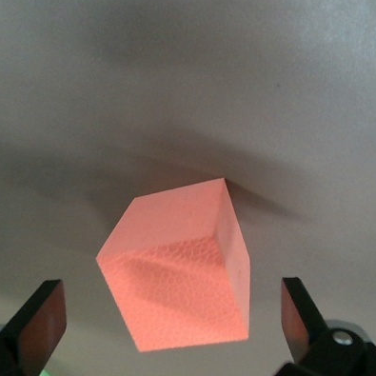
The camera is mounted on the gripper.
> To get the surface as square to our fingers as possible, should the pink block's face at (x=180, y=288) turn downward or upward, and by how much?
Turn it up by 13°.
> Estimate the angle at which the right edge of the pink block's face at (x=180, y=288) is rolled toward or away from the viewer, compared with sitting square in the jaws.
Toward by 9°.
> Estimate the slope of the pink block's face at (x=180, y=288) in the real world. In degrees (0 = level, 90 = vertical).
0°.
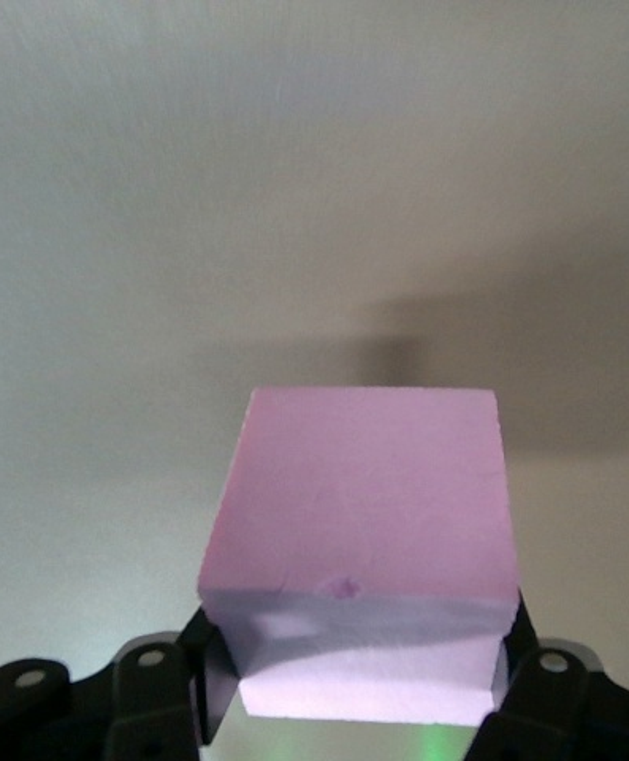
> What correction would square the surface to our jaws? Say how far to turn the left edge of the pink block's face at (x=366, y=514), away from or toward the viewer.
Turn it away from the viewer by 1°.
